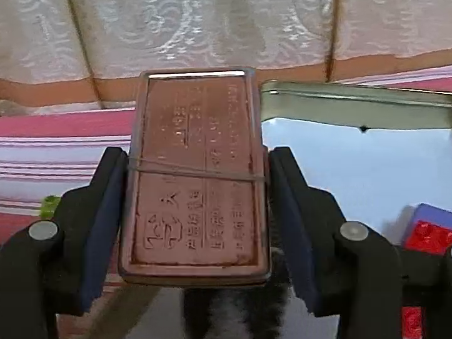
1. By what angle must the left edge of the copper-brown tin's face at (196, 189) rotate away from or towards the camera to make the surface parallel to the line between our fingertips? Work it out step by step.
Normal (right, down, forward): (0.00, -0.44, -0.90)
Line between the fingertips: (1.00, -0.01, 0.08)
Result: Turn it towards the camera by 4°.
